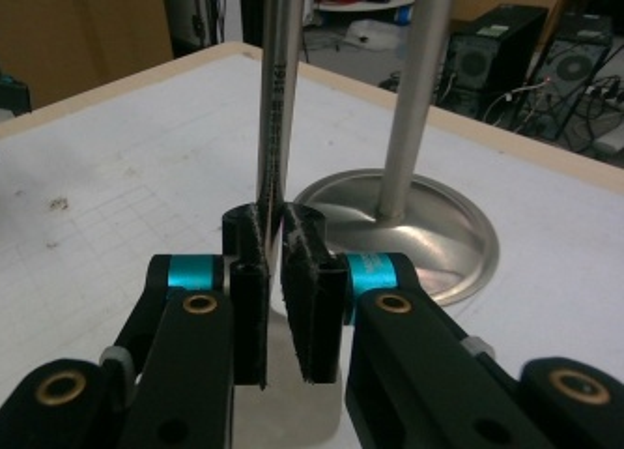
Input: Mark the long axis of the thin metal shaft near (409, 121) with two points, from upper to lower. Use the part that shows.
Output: (434, 0) and (387, 225)
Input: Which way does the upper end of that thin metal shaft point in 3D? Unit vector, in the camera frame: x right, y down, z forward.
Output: x=0.03, y=-0.72, z=-0.69
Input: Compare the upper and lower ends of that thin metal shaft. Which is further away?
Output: Lower
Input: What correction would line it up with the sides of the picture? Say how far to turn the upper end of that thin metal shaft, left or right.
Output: Turn it left by 12°
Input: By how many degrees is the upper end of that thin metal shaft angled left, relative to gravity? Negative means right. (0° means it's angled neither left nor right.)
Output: 0
